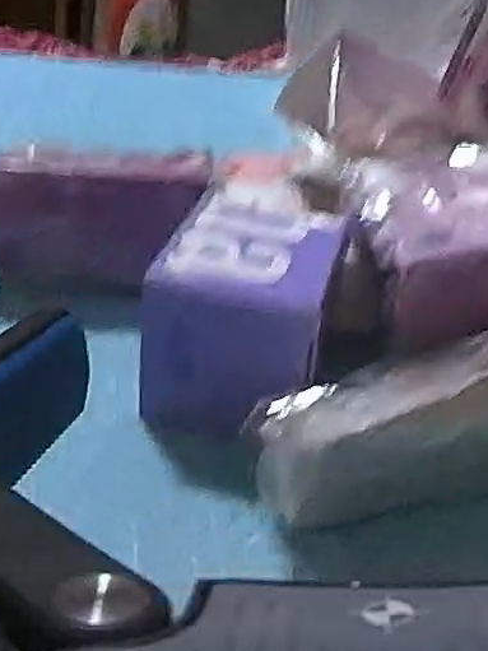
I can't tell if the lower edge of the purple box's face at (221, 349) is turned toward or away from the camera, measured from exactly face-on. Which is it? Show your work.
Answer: Normal (right, down, forward): (-0.28, 0.44, -0.86)
Result: away
